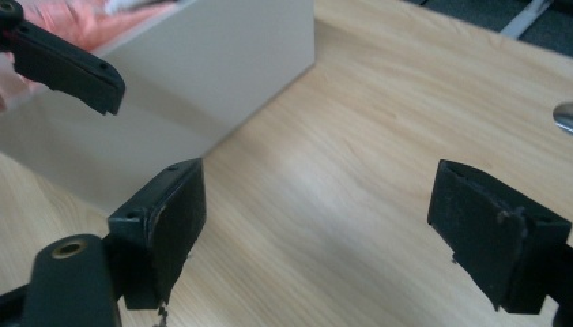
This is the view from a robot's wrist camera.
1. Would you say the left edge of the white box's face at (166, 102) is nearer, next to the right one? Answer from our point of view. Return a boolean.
true
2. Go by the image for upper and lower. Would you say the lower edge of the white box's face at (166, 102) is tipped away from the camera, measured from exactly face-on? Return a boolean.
true
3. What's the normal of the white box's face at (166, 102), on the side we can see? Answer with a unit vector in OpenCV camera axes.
[0.72, 0.55, -0.43]
